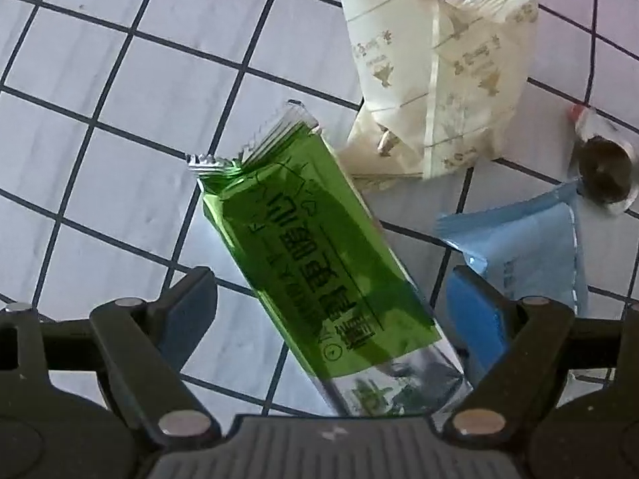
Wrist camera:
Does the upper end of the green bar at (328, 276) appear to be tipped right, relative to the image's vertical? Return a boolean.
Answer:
false
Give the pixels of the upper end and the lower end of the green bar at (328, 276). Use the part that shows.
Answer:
(238, 126) and (422, 421)
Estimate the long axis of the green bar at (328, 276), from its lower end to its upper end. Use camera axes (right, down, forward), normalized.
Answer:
[-0.52, -0.85, -0.06]
